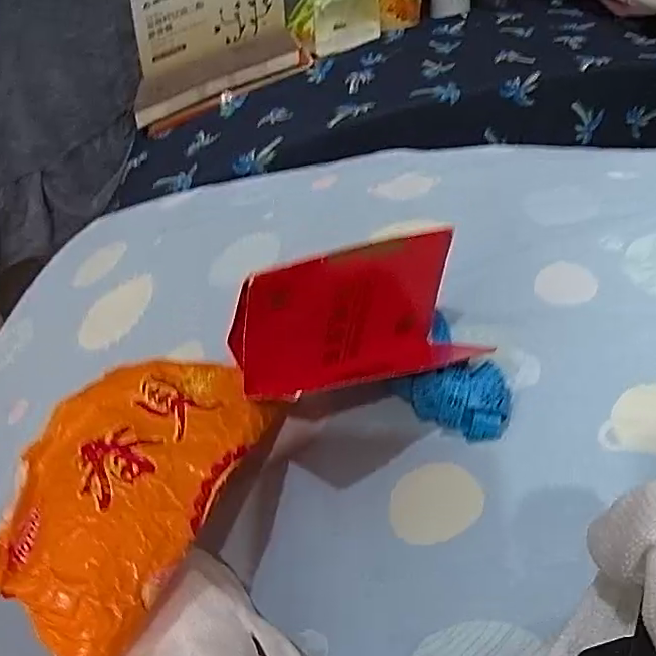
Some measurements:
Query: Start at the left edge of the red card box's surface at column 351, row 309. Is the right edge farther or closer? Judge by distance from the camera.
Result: Farther.
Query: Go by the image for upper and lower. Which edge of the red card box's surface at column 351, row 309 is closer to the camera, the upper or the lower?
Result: The upper edge.
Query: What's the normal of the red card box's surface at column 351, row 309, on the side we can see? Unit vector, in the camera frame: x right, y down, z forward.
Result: (0.51, 0.42, -0.75)
